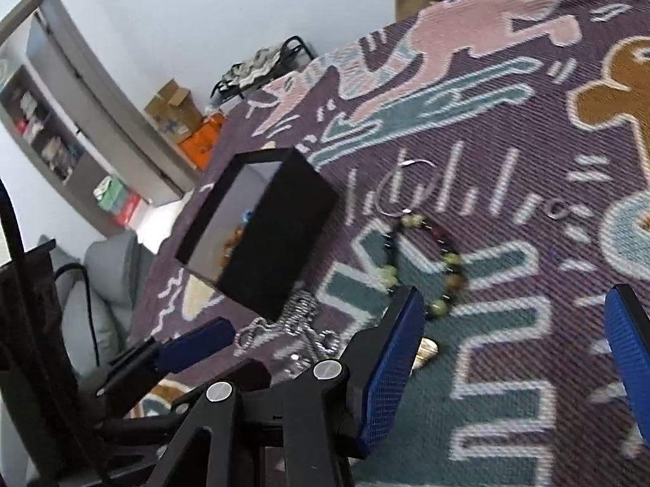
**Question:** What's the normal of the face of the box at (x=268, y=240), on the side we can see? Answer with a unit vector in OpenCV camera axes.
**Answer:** x=0.65, y=0.11, z=-0.75

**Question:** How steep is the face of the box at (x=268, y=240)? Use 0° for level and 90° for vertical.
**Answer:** 90°

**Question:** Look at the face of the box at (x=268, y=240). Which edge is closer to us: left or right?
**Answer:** left

